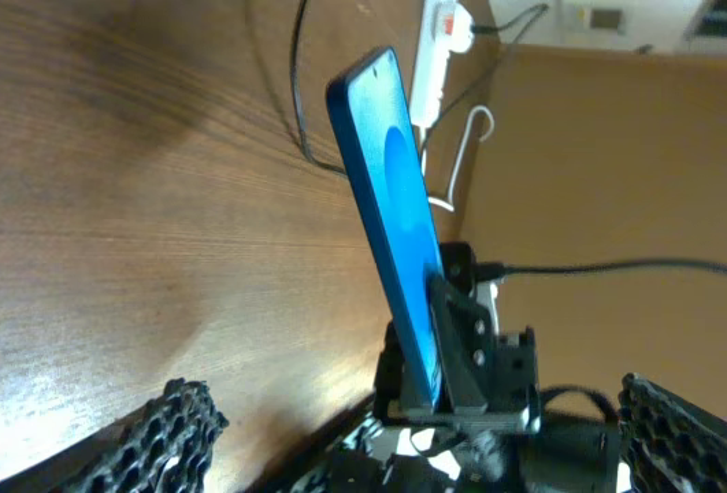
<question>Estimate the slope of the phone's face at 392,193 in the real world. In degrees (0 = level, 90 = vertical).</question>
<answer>17 degrees.</answer>
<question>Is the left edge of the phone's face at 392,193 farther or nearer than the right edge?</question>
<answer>Nearer.</answer>
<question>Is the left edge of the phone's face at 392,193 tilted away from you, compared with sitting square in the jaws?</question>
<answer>Nope.</answer>
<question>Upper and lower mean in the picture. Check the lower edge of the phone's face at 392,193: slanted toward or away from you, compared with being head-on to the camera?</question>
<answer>Toward me.</answer>
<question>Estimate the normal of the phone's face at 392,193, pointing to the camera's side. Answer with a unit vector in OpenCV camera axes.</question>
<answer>(0.92, -0.07, -0.38)</answer>
